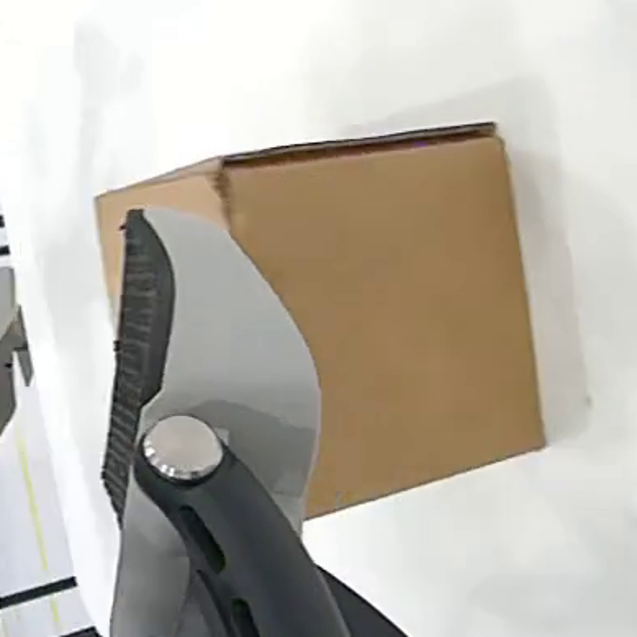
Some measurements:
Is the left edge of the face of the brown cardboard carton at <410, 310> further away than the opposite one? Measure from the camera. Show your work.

Normal (right, down, forward): (0.55, 0.08, -0.83)
Result: No

